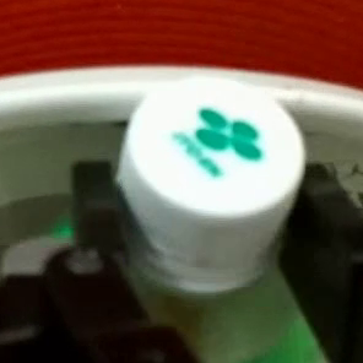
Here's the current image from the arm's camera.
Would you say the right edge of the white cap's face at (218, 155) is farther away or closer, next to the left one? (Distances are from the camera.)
farther away
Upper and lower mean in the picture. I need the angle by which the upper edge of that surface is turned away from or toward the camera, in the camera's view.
39° away
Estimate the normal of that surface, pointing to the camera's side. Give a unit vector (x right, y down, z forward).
x=0.15, y=-0.60, z=-0.79
